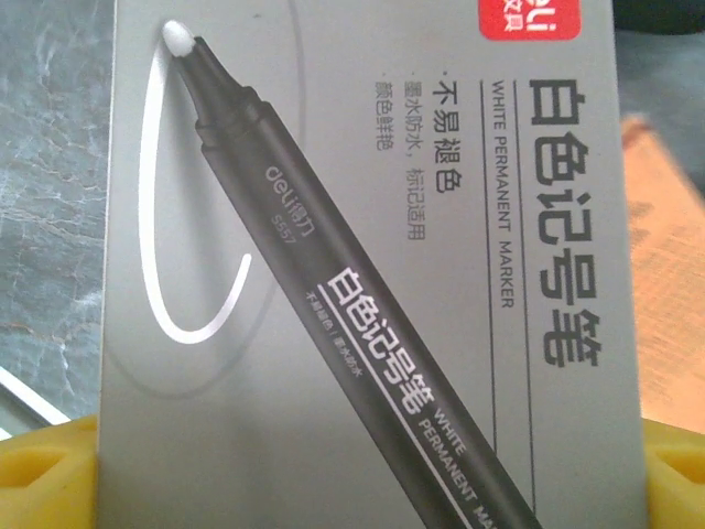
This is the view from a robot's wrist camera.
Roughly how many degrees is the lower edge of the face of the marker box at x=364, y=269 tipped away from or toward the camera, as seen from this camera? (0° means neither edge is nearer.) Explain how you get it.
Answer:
Normal (right, down, forward): x=-0.01, y=-0.06, z=-1.00
Result: toward by 3°
